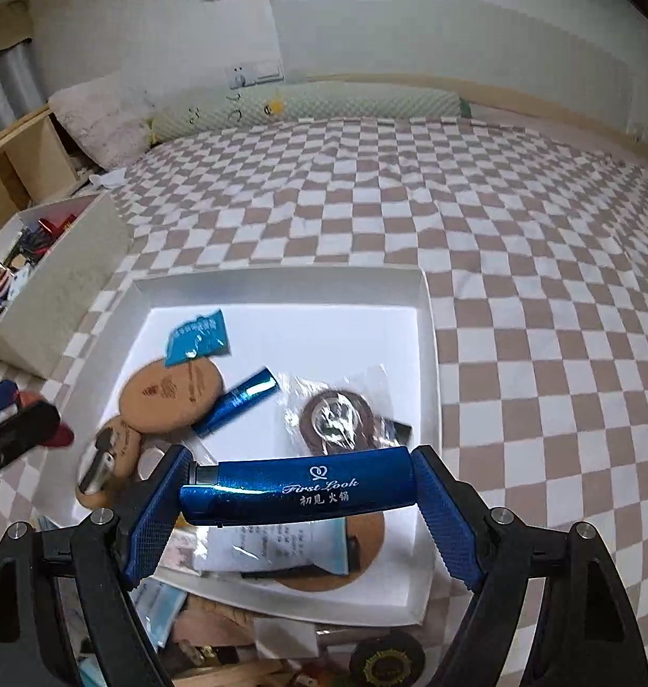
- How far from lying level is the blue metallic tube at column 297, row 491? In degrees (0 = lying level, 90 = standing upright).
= 13 degrees.
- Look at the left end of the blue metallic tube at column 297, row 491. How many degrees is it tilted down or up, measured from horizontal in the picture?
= 6 degrees down.
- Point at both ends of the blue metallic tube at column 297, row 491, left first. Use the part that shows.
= column 179, row 497 and column 414, row 473
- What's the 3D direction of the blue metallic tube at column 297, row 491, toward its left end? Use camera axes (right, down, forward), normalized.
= (-0.98, 0.06, -0.19)
